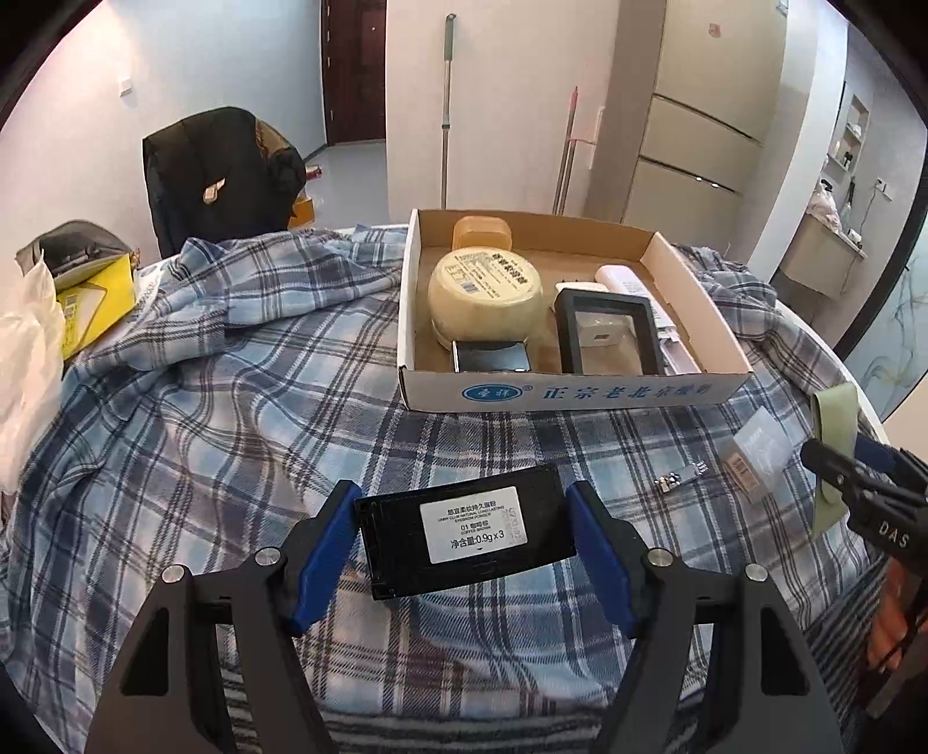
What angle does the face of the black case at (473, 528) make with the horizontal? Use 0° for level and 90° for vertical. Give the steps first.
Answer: Normal (right, down, forward): [0.07, -0.42, -0.91]
Up: [0.06, -0.65, -0.75]
Result: 16°
